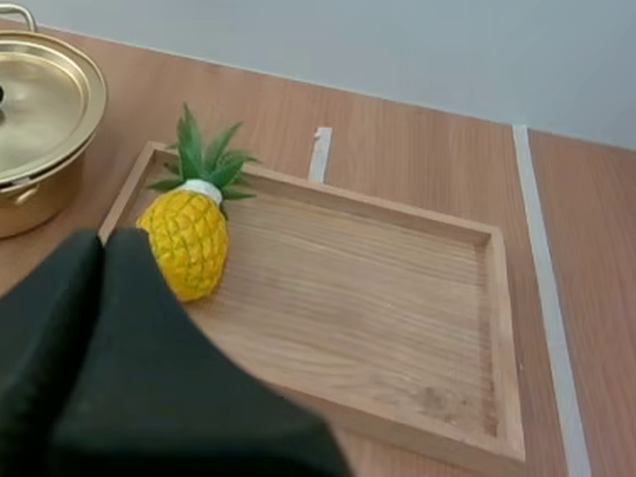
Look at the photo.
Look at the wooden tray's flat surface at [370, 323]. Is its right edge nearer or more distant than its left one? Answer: More distant.
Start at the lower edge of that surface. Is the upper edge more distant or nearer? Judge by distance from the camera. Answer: More distant.
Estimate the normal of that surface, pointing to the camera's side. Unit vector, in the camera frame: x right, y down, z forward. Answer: x=0.17, y=-0.63, z=-0.76
